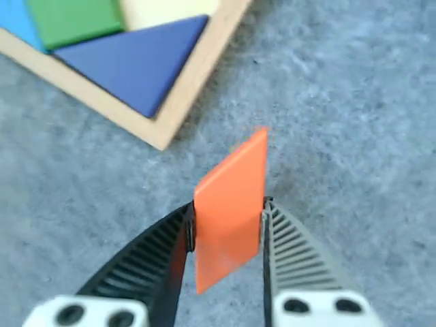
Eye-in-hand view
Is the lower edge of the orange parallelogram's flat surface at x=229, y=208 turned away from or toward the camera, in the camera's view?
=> Away.
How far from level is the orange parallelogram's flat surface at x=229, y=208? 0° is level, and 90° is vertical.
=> 4°.
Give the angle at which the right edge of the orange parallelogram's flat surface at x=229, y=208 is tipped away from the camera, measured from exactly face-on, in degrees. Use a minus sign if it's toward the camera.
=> -4
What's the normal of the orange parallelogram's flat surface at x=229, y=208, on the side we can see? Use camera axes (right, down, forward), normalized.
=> (-0.09, 0.37, -0.92)
